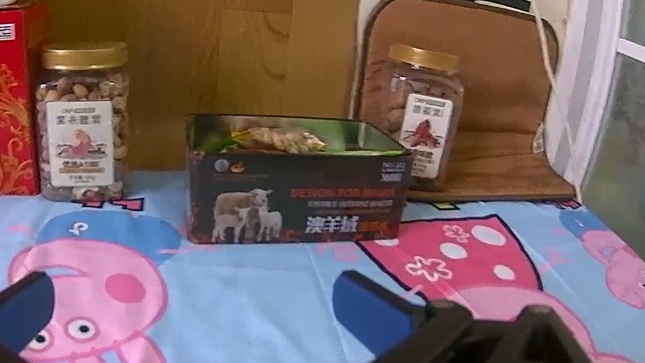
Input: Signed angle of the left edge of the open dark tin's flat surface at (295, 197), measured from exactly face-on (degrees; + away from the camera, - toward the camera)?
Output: -17
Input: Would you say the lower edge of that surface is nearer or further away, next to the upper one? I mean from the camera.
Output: further away
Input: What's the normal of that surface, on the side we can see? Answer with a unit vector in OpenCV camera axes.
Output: [0.32, 0.37, -0.87]
